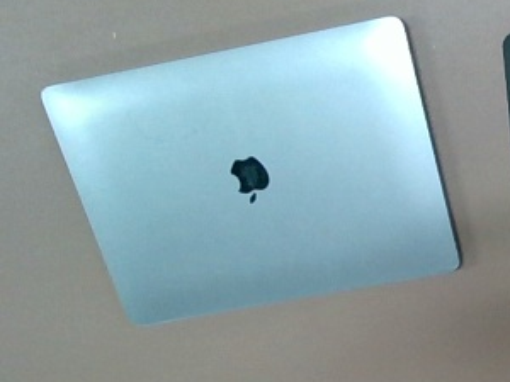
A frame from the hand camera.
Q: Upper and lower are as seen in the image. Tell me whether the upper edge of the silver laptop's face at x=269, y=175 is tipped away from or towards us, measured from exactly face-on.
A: towards
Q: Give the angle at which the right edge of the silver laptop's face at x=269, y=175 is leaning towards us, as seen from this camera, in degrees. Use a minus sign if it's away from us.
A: 24
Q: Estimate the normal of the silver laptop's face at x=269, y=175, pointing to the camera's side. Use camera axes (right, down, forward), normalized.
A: (-0.42, 0.23, -0.88)
